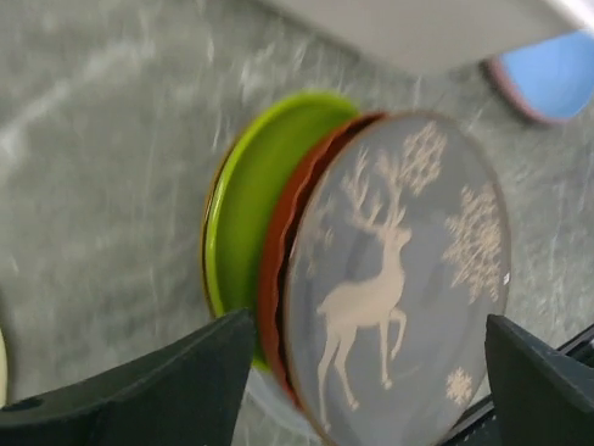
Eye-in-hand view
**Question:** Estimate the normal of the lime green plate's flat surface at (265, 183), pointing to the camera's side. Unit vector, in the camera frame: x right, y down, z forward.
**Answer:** x=0.70, y=0.04, z=-0.72

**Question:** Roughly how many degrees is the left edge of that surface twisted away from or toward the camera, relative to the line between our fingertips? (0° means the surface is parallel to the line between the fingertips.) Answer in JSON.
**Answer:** {"direction": "toward", "degrees": 55}

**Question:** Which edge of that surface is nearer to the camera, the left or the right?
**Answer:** Left

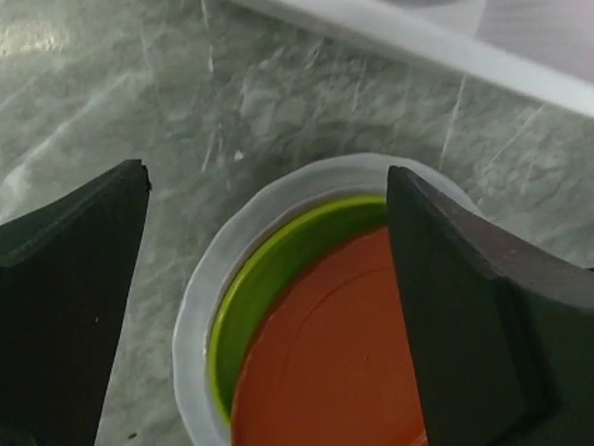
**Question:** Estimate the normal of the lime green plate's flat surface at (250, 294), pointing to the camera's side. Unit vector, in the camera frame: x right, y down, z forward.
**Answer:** x=0.41, y=0.36, z=-0.84

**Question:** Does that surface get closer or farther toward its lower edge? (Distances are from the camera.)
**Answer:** Farther

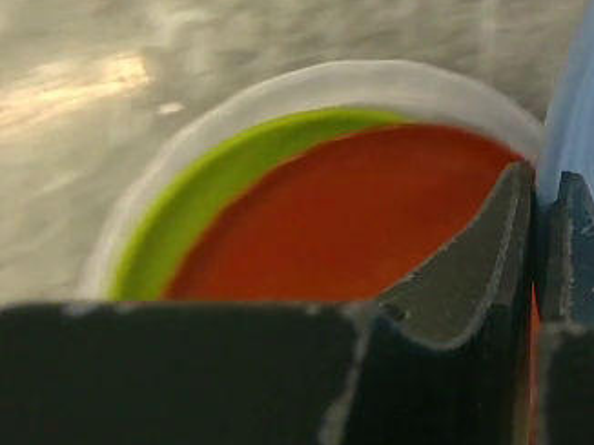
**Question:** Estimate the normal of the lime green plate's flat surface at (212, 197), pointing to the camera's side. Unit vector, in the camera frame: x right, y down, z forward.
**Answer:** x=0.15, y=0.26, z=-0.95

